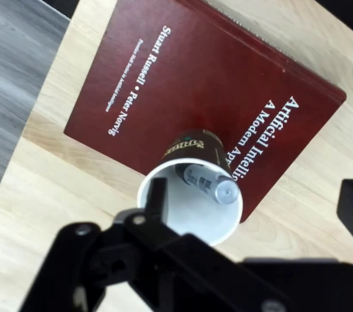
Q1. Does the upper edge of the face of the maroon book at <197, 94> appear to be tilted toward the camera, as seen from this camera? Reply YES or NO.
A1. YES

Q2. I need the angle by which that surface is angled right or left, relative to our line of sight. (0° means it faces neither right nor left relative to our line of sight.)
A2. left by 4°

